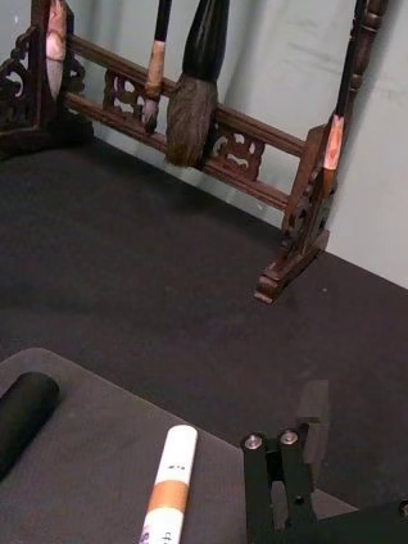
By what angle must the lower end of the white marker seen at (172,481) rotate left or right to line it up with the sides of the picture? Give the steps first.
Ends: lower (159,543); upper (184,425)
Result: Turn it 12 deg right
